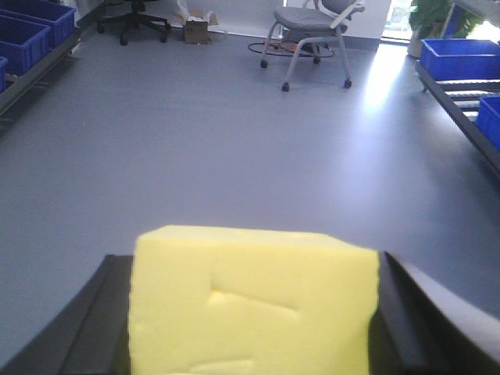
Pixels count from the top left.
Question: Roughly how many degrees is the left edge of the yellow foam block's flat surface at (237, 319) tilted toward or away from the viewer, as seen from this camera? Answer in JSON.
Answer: {"direction": "toward", "degrees": 3}

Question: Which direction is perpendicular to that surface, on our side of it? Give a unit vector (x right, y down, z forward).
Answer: [0.08, -0.12, -0.99]

